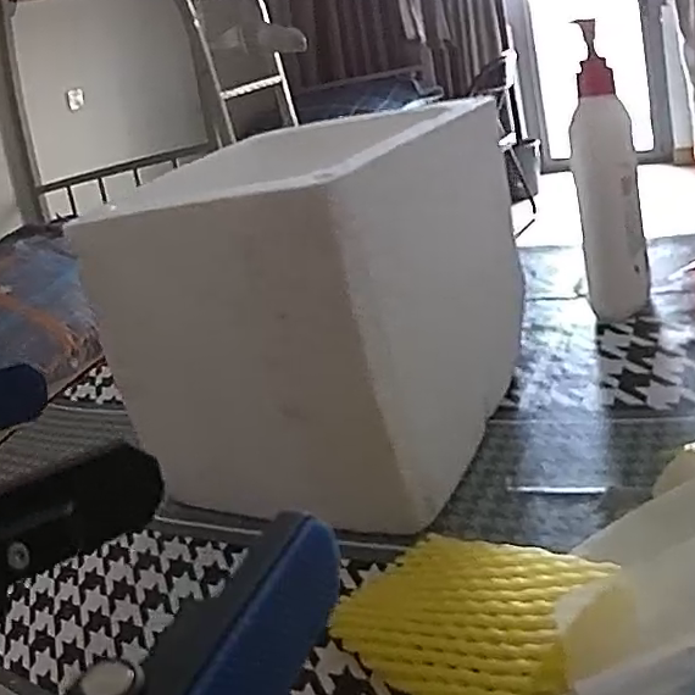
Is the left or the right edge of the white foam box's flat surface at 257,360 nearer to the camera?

the right edge

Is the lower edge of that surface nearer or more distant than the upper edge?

more distant

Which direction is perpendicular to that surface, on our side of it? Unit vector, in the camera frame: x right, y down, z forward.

(-0.48, 0.47, -0.74)

